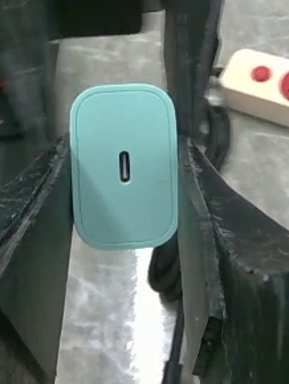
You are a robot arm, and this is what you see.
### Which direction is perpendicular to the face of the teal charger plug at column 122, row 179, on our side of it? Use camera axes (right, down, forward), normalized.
(0.05, 0.21, -0.98)

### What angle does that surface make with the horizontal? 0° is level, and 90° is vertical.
42 degrees

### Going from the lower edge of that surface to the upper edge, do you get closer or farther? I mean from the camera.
closer

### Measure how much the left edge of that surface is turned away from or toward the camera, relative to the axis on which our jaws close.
toward by 3 degrees

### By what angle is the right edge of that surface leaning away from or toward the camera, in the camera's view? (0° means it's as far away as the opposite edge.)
0 degrees

